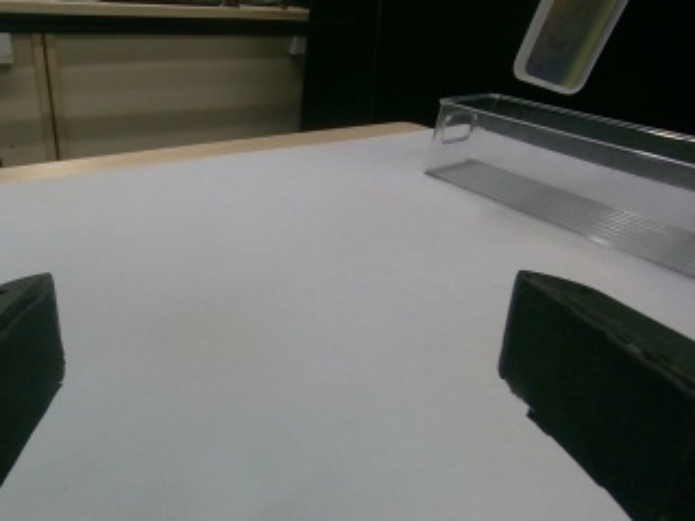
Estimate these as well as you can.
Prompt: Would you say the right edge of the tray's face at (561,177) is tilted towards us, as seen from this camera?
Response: Yes

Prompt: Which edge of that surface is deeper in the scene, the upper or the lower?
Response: The lower edge

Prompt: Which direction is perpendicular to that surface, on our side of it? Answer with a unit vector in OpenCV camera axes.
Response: (-0.69, 0.27, -0.67)

